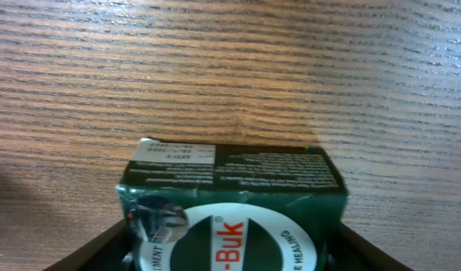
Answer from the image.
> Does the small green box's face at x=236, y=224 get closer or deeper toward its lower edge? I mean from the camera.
Deeper
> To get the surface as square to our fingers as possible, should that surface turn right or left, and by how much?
Turn it 1 degree left
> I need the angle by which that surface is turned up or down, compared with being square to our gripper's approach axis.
4 degrees up
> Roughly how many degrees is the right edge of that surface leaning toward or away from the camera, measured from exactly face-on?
2 degrees away
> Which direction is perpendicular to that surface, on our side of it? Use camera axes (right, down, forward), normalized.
x=0.01, y=0.37, z=-0.93
